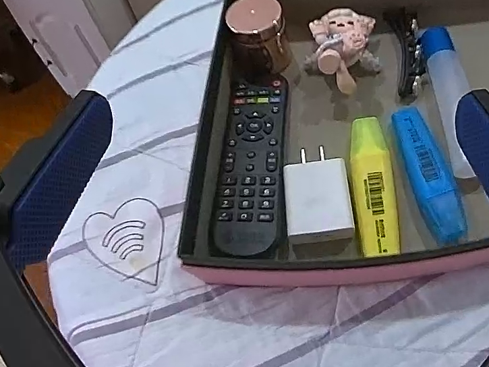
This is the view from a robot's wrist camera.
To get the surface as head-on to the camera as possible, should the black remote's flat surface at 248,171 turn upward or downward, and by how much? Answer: Turn it downward by 29 deg
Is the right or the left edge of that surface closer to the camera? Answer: The right edge
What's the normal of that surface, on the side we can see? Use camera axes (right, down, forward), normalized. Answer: [-0.20, -0.46, -0.87]
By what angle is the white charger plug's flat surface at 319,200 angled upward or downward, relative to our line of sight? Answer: Upward by 22 deg
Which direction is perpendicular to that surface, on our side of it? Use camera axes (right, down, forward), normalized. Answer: [-0.21, -0.42, -0.88]
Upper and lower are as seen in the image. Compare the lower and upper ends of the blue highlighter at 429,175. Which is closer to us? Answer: The lower end
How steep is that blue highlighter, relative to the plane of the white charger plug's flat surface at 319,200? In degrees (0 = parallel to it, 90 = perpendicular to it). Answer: 0 deg
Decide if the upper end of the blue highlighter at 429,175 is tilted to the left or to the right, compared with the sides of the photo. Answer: To the left
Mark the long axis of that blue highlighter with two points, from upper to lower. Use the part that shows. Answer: 402,108 and 454,242
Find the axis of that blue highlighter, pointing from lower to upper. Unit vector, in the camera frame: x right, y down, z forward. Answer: [-0.08, -0.89, 0.45]
